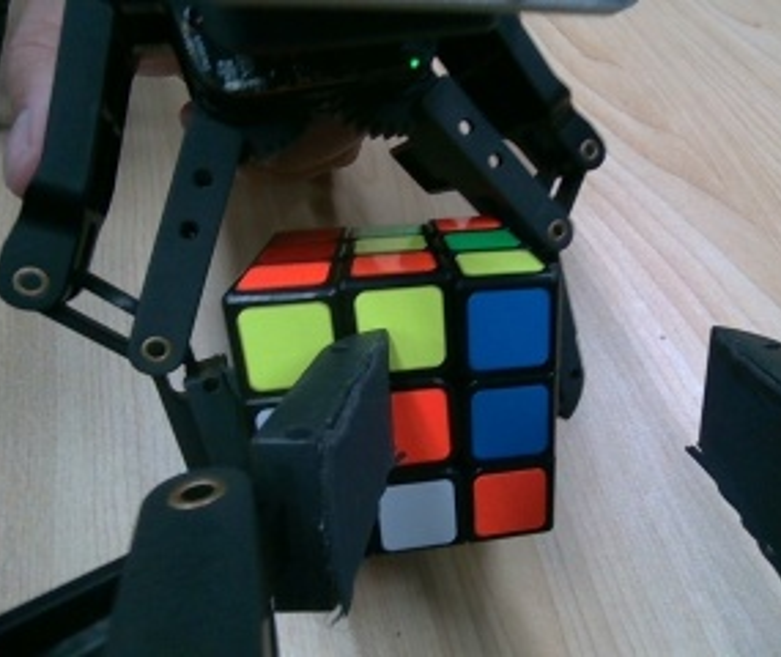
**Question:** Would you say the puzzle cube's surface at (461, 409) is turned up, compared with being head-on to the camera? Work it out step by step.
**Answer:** Normal (right, down, forward): [-0.07, 0.23, -0.97]
Result: No

